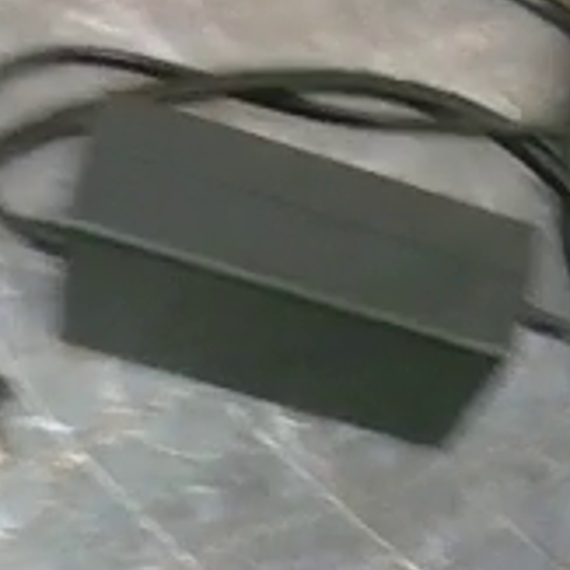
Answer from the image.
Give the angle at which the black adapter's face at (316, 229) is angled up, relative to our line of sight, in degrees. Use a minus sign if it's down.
29
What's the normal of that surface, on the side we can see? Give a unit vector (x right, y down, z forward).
[0.17, -0.44, -0.88]
